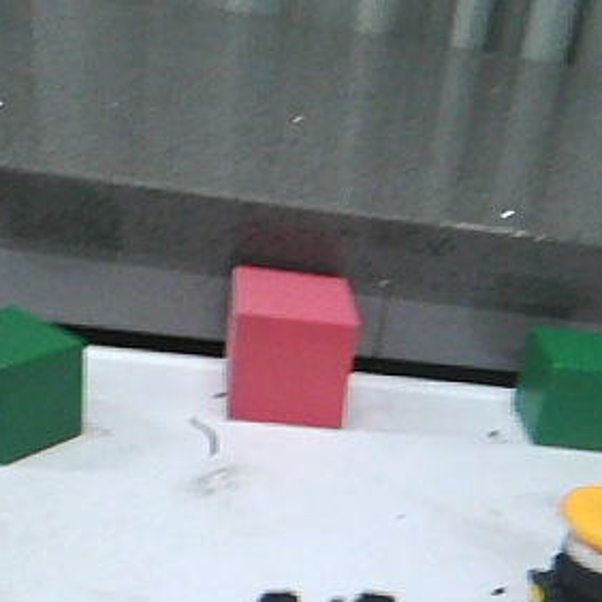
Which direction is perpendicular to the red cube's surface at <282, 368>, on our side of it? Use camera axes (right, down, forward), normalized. x=0.05, y=0.42, z=-0.91
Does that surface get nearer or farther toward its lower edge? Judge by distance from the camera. farther
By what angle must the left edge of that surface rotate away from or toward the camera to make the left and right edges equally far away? turn it 2 degrees away from the camera
